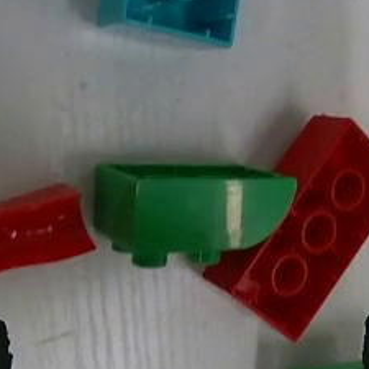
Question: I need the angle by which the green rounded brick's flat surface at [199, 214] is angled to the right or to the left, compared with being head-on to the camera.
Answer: 27° right.

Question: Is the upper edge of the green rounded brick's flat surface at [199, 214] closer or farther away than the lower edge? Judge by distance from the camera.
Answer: Closer.

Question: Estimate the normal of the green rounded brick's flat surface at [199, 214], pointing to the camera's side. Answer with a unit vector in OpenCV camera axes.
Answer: x=0.42, y=0.12, z=-0.90

